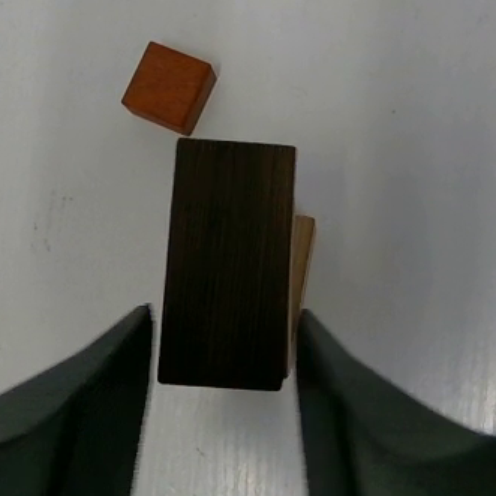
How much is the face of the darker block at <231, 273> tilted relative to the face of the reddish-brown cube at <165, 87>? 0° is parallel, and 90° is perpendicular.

7 degrees.

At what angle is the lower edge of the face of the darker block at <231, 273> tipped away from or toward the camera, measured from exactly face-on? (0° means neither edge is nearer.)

4 degrees toward the camera.

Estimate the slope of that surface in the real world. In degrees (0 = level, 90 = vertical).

9 degrees.

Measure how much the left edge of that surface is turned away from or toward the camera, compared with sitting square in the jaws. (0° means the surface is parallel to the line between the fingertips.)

1 degree toward the camera.

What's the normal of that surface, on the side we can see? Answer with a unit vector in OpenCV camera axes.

[0.01, -0.12, -0.99]

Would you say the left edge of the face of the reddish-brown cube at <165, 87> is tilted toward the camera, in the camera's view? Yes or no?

No.

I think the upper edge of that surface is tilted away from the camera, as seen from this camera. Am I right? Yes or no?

Yes.

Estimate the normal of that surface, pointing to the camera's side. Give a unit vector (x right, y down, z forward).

[-0.10, -0.12, -0.99]

